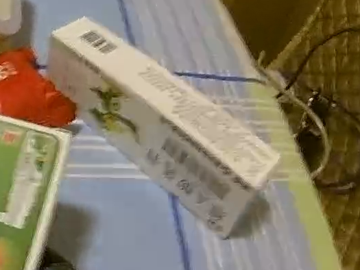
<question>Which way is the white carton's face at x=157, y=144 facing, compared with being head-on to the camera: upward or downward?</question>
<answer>downward</answer>
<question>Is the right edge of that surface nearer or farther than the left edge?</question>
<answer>nearer</answer>
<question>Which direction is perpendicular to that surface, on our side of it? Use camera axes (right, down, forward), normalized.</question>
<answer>[-0.55, 0.44, -0.71]</answer>
